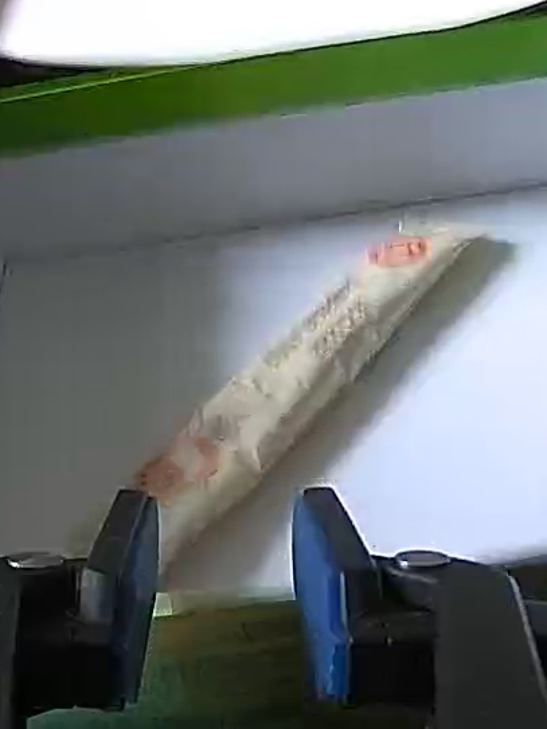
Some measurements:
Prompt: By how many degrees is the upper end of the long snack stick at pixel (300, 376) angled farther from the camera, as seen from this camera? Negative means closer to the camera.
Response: 36

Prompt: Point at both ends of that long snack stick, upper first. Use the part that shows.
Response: (460, 209) and (138, 539)

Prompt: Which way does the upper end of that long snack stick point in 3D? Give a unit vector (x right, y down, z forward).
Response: [0.60, -0.59, 0.54]

